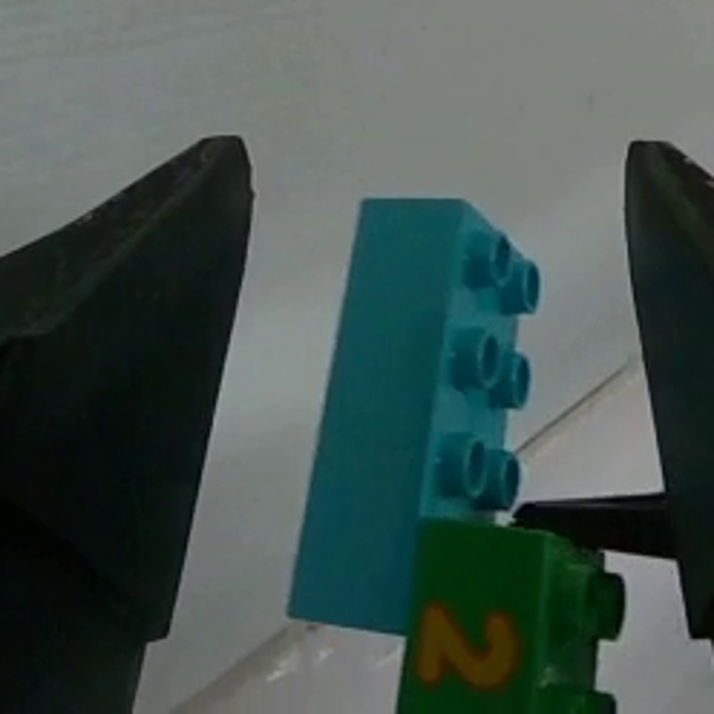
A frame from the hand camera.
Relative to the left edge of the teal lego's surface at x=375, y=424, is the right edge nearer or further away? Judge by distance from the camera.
nearer
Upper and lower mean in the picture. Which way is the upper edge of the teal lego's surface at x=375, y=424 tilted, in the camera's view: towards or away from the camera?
away from the camera
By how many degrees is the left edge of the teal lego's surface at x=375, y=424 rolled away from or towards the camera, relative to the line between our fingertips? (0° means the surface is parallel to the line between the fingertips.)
away from the camera by 17°
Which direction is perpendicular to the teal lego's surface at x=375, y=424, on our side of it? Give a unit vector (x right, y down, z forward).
[-0.40, -0.22, -0.89]
